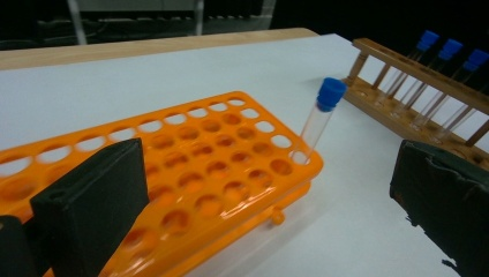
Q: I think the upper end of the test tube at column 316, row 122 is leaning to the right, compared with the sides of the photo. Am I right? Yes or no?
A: yes
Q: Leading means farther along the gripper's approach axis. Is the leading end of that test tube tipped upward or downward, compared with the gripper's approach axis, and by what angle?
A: downward by 64 degrees
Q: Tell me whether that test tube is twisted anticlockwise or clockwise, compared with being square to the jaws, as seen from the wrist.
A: clockwise
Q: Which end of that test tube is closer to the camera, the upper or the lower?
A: the upper end
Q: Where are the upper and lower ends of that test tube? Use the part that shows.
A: column 336, row 79 and column 298, row 163
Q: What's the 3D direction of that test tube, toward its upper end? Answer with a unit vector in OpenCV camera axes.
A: x=0.14, y=-0.71, z=-0.69
